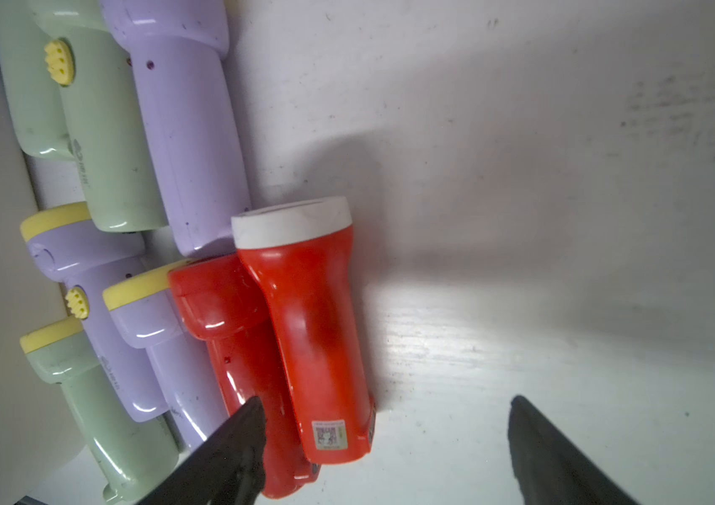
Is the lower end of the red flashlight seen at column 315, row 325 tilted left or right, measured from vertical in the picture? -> right
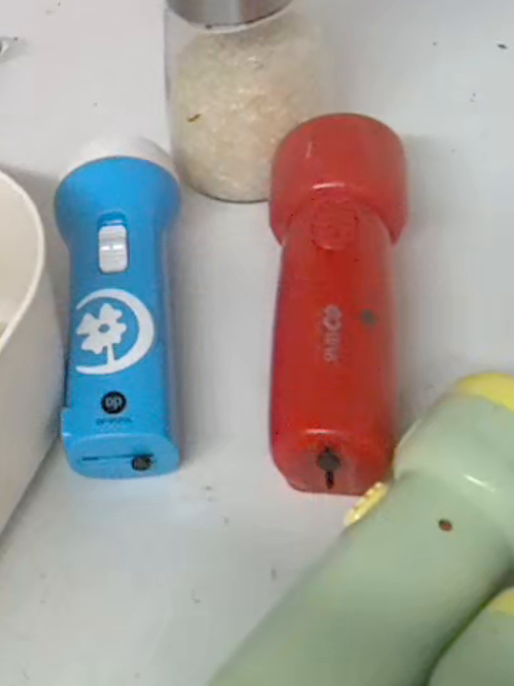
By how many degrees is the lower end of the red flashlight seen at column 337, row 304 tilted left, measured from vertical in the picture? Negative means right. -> 2
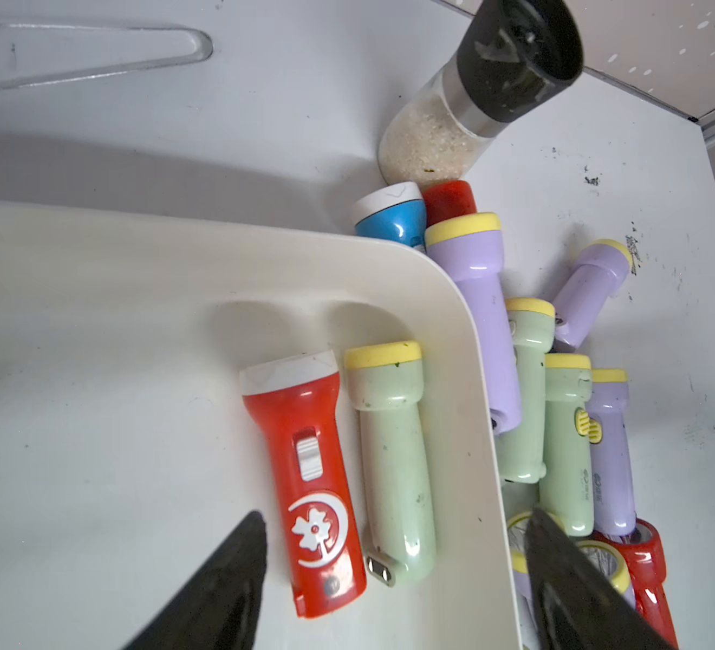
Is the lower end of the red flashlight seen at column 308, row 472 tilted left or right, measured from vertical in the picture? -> right
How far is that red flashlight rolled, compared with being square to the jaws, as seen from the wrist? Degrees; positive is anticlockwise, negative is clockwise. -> 11
